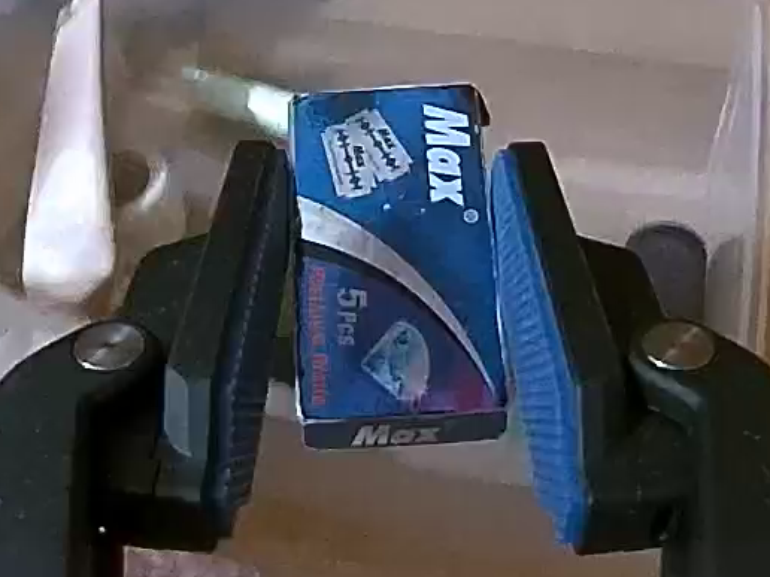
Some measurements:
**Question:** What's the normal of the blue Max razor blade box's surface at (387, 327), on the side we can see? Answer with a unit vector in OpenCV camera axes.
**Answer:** x=0.07, y=-0.23, z=-0.97

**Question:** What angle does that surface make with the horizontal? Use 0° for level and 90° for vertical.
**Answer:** 24 degrees

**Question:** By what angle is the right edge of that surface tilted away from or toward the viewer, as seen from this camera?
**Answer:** 4 degrees away from the viewer

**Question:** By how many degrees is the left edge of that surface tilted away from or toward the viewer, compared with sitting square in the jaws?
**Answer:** 4 degrees toward the viewer

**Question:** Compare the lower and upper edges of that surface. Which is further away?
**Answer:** the upper edge

